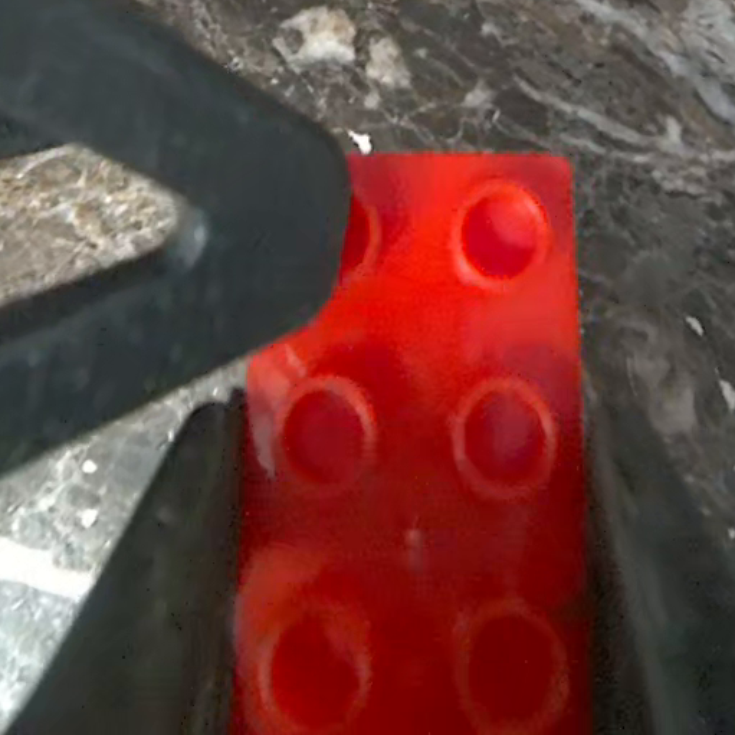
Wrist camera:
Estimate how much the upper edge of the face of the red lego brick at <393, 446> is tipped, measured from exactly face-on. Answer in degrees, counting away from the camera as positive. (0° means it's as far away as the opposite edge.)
1
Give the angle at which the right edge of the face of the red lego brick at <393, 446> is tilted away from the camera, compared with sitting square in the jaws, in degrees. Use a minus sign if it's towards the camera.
0
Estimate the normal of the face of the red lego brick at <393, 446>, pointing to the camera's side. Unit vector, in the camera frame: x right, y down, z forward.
(-0.03, -0.08, -1.00)
